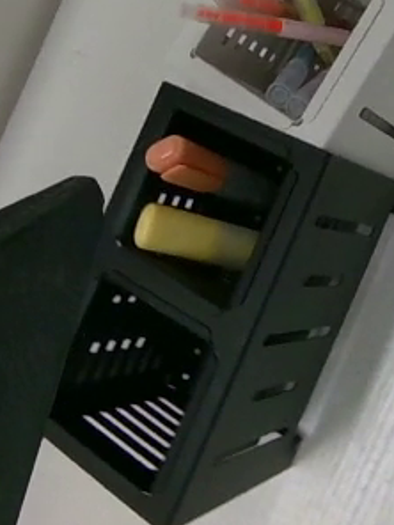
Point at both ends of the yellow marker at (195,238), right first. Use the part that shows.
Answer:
(254,251) and (136,224)
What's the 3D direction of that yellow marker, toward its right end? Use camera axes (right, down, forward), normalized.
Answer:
[0.87, 0.20, 0.46]
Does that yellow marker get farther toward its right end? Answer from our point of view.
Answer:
Yes.
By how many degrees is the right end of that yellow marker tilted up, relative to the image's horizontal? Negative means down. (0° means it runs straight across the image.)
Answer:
-13
